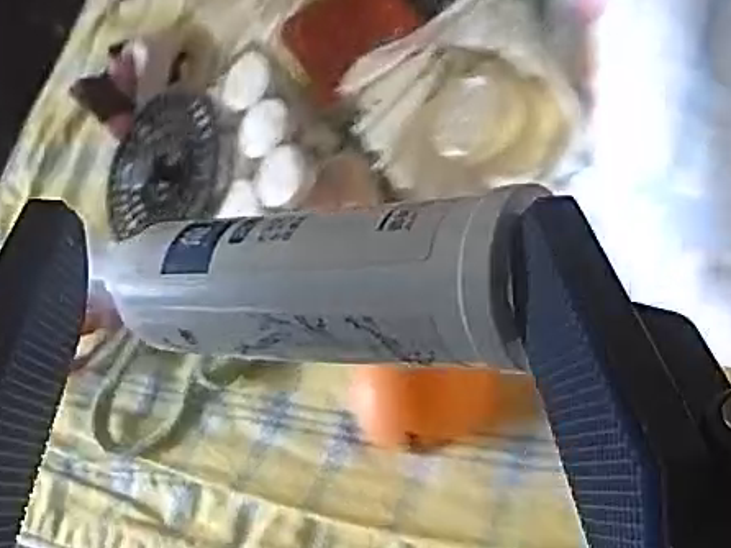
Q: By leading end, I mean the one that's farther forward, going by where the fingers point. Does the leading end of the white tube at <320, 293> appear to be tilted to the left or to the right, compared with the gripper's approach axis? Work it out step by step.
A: Ends: left <92, 290>; right <548, 285>
Axis, right to left (right, down, forward): x=-0.83, y=0.02, z=0.55
Fingers: x=-0.07, y=-0.54, z=0.84
Result: to the left
